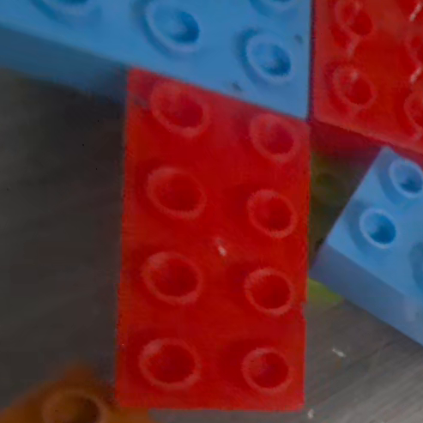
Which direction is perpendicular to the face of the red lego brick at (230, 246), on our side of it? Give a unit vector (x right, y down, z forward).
(0.02, -0.35, -0.94)
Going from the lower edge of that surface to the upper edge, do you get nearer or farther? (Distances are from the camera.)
Farther
